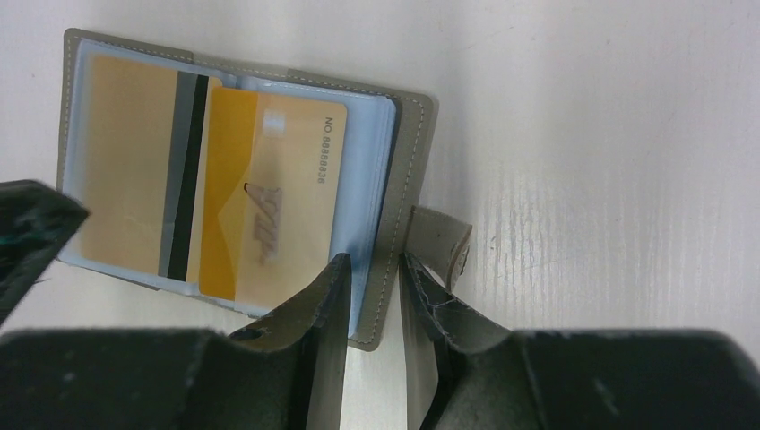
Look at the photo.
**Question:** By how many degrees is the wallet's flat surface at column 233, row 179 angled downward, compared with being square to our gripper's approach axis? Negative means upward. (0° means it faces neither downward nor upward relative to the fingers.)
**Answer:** -44

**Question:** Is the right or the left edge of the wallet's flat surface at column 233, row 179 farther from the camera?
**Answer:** The left edge

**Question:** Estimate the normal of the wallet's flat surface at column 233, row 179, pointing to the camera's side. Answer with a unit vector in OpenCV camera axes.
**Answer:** [-0.15, 0.12, -0.98]

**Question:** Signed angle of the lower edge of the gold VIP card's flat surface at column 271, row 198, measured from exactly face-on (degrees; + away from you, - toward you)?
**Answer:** 5

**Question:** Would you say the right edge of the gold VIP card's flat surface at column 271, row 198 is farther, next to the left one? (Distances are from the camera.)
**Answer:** No

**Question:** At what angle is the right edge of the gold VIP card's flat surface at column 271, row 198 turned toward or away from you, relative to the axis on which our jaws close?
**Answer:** Toward me by 10°

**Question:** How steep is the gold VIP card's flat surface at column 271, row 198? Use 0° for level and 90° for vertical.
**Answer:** 1°

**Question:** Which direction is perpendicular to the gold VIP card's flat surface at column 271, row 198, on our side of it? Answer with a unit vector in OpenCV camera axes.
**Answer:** [-0.17, 0.11, -0.98]

